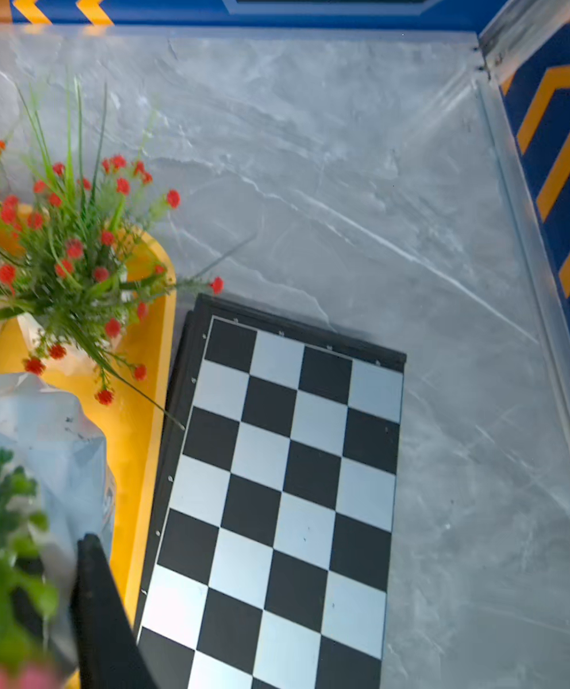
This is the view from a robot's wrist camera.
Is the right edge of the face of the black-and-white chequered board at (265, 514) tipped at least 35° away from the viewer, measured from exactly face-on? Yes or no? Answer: no
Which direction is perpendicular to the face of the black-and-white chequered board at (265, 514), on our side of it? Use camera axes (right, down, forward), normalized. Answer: [0.42, -0.31, -0.85]
